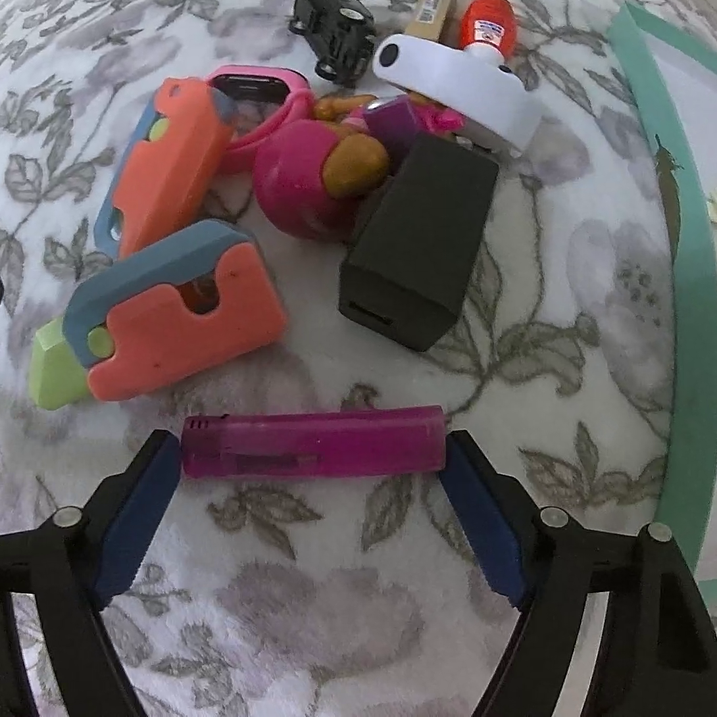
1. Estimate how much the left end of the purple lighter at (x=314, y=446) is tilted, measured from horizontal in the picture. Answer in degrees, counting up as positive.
-1
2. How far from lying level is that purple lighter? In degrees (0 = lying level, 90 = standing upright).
1°
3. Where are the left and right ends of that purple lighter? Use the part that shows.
(x=181, y=445) and (x=447, y=439)
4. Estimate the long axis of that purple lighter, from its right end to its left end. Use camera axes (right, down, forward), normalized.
x=-1.00, y=0.05, z=-0.02
